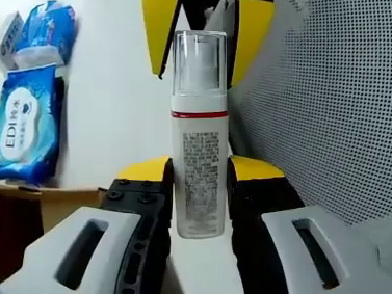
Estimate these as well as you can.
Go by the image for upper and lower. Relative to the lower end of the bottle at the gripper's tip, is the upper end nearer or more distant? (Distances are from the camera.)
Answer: Nearer
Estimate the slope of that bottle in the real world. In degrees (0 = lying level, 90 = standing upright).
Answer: 33°
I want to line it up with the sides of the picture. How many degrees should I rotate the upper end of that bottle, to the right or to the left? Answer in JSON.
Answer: {"turn": "right", "degrees": 2}
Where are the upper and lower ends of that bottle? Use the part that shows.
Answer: (197, 31) and (203, 237)
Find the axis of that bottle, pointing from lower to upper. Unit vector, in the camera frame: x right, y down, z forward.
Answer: [-0.03, -0.96, -0.29]
